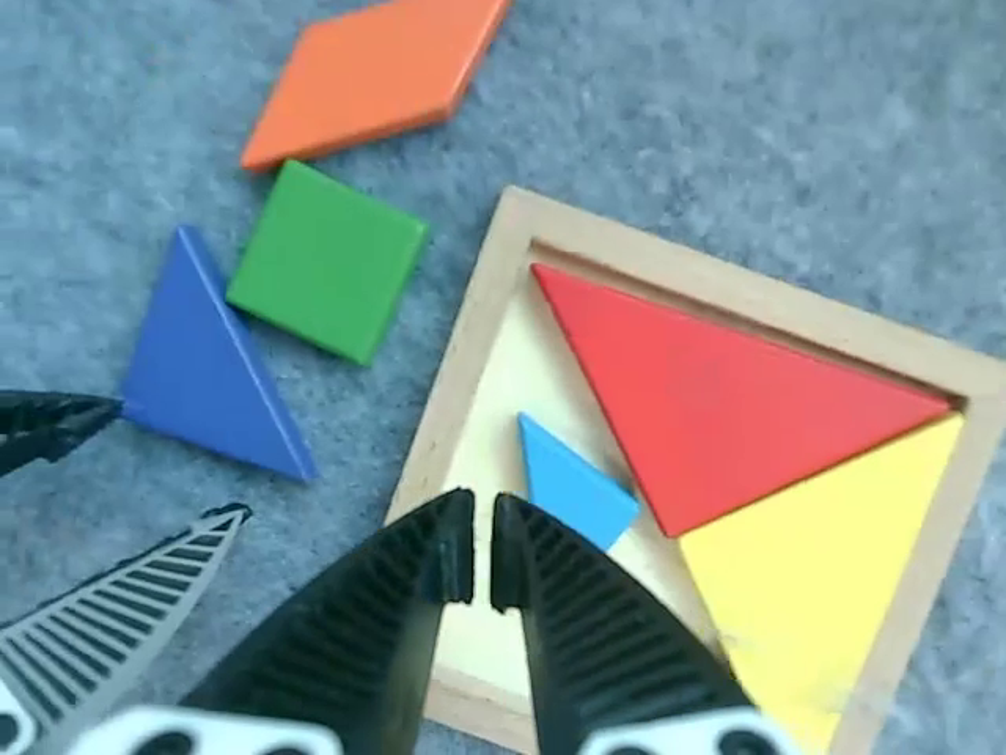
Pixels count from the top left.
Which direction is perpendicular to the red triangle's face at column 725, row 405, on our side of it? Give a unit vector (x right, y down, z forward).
(-0.05, 0.04, -1.00)
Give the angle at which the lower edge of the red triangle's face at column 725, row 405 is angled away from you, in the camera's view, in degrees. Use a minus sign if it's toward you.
5
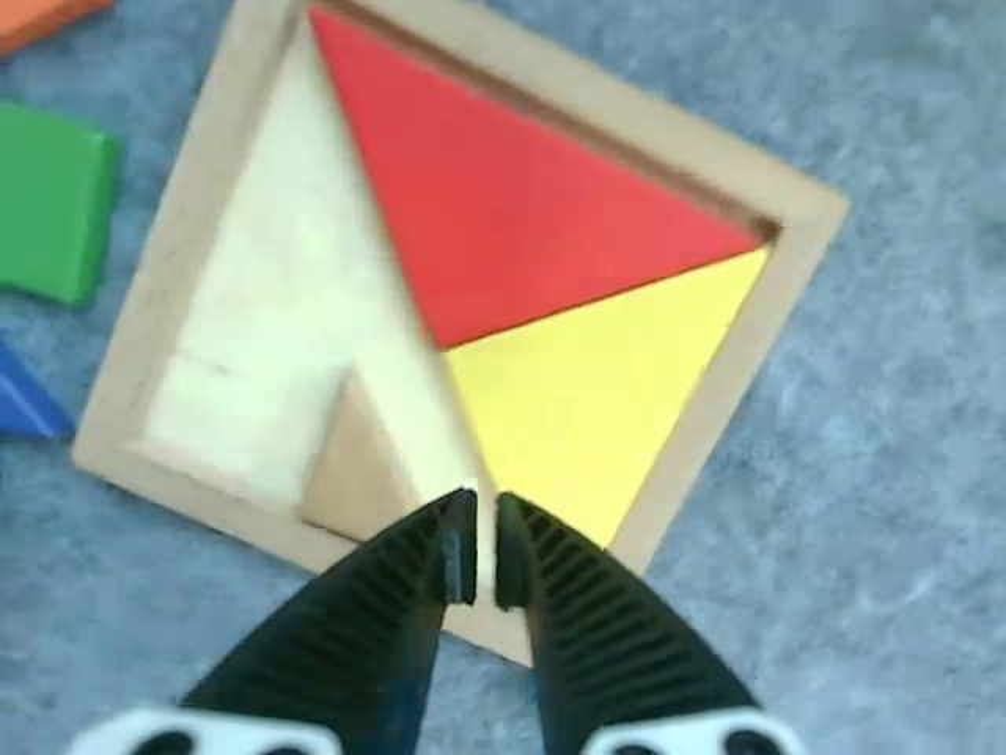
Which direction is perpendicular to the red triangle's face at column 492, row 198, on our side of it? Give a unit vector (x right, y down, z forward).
(-0.04, 0.18, -0.98)
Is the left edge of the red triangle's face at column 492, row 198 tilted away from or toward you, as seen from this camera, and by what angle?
3 deg away from me
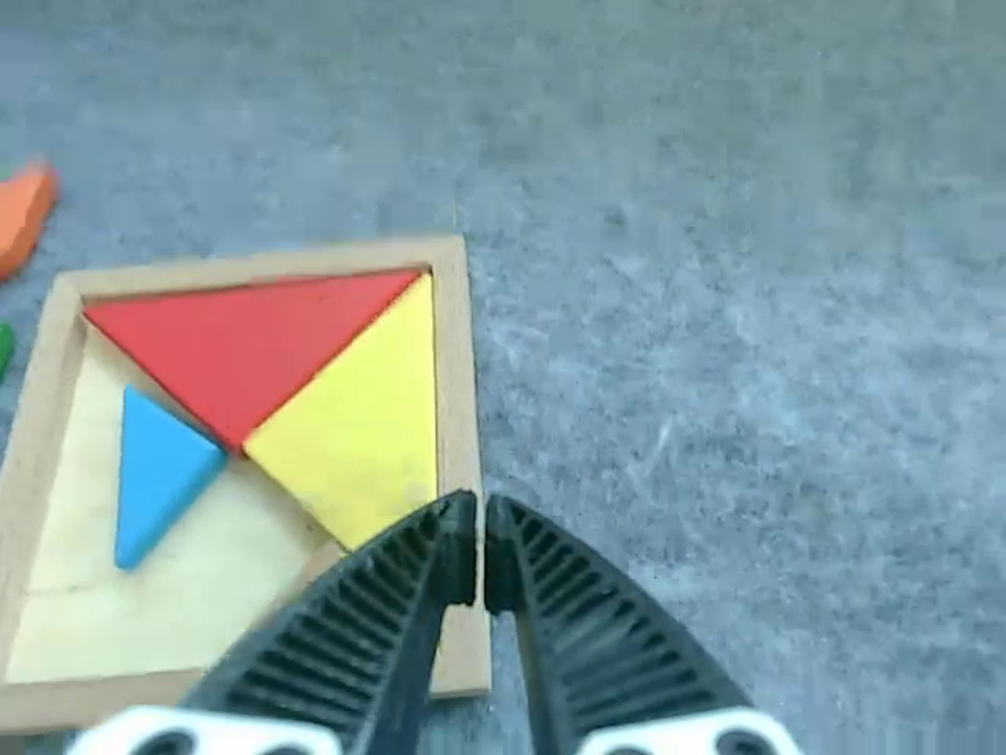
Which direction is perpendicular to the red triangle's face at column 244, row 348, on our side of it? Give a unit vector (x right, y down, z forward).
(-0.08, -0.48, -0.87)
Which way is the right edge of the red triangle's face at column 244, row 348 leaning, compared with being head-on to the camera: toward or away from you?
toward me
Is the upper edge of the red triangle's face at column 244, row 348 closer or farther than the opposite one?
farther
